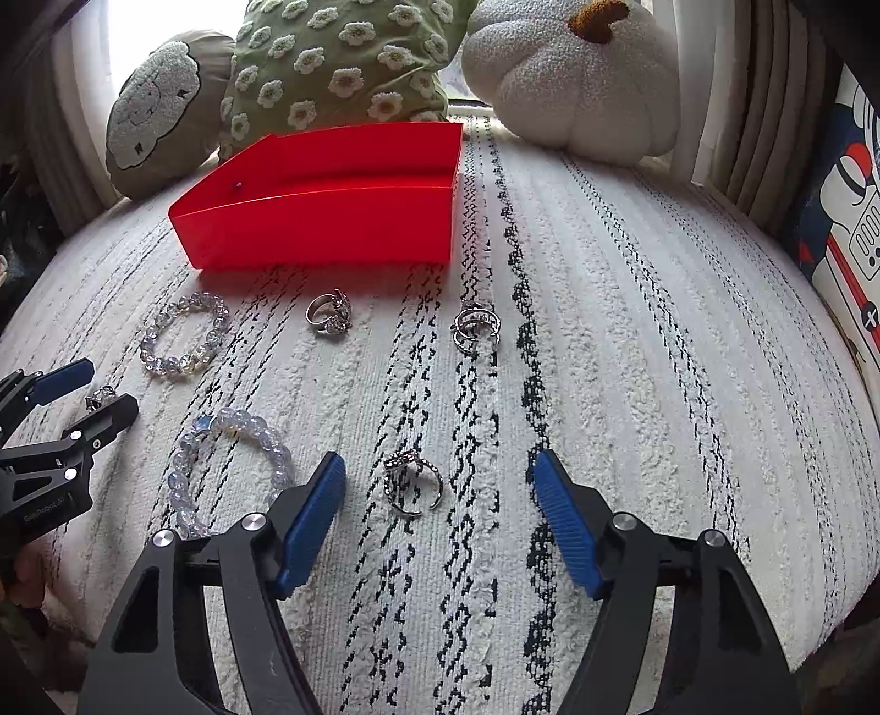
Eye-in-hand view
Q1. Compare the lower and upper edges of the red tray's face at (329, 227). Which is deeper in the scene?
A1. the lower edge

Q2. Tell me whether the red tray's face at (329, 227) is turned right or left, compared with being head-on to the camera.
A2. left

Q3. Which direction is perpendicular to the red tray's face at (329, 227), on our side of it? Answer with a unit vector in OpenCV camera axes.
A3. x=-0.08, y=0.80, z=-0.60

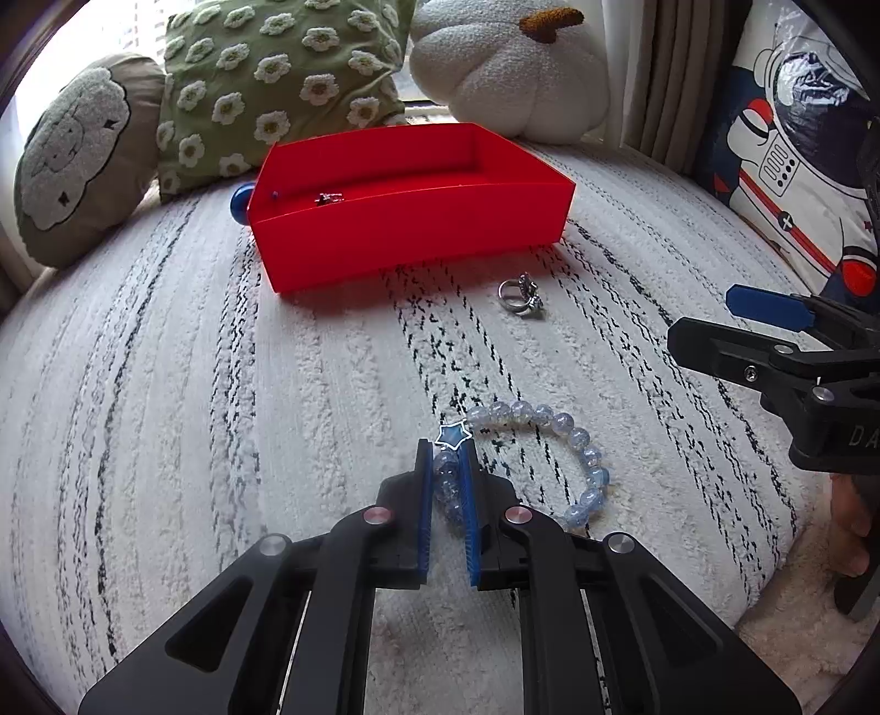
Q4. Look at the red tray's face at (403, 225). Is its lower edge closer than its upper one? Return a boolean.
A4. false

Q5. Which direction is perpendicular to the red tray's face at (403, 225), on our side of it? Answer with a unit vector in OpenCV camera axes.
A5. x=0.31, y=0.77, z=-0.55

